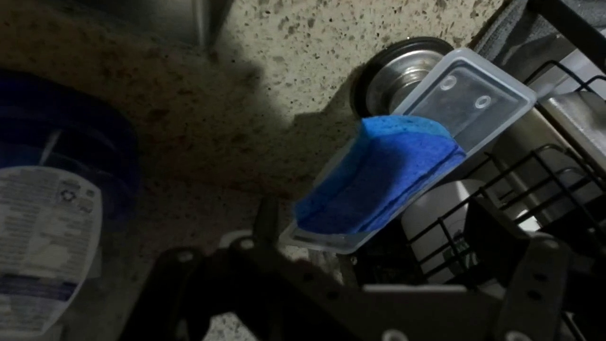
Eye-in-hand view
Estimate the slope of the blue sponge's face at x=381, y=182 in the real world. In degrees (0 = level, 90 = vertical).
3 degrees
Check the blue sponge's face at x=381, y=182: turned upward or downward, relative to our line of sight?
downward
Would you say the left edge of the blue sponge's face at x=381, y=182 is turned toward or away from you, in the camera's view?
toward me
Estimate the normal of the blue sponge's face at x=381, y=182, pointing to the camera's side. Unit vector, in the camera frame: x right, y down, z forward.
(0.24, 0.77, -0.60)
